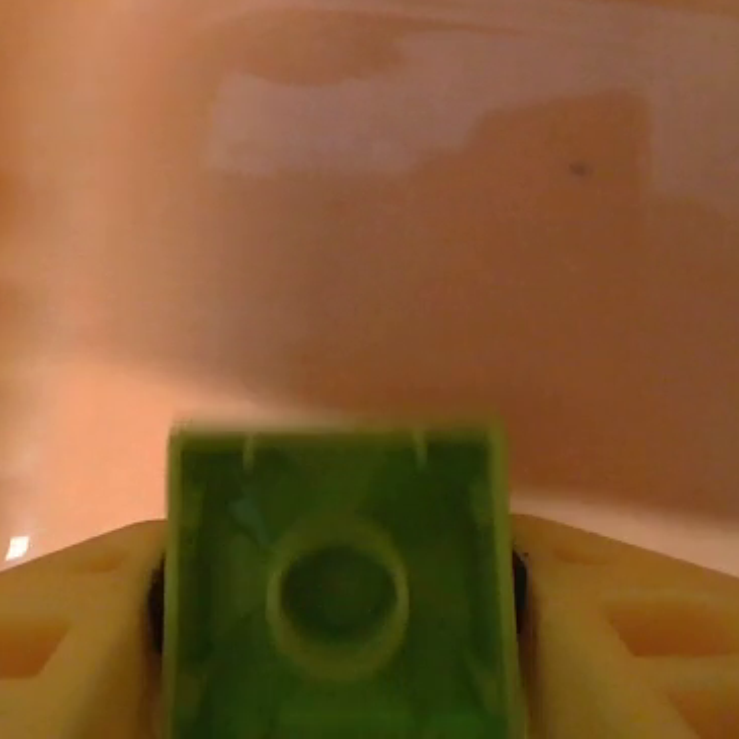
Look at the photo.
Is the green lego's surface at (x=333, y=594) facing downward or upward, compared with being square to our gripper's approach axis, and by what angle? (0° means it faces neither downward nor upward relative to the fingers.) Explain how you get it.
Normal (right, down, forward): [0.02, -0.02, -1.00]
Fingers: [-0.05, -0.55, 0.83]
Result: upward by 35 deg
